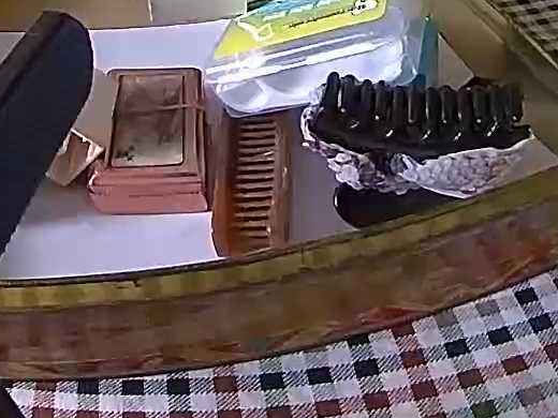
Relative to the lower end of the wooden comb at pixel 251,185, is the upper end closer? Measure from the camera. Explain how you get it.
Ends: upper 261,108; lower 243,260
Axis, lower to upper (right, down, forward): [0.06, -0.76, 0.65]
Result: Nope
